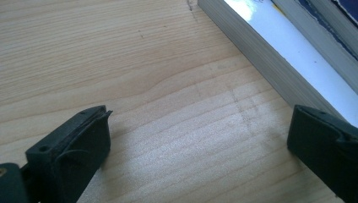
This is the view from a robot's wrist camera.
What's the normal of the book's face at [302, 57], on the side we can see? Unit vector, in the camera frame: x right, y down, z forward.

x=-0.02, y=-0.43, z=-0.90

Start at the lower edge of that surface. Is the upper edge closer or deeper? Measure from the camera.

Deeper.

